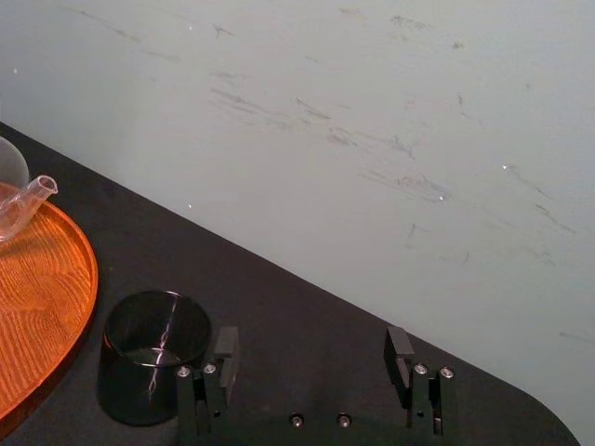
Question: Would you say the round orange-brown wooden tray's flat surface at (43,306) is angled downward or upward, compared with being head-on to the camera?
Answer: up

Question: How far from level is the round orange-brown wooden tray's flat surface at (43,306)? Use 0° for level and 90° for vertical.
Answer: 2 degrees

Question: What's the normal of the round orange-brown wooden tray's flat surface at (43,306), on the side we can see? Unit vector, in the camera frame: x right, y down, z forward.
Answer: (0.33, -0.84, -0.43)

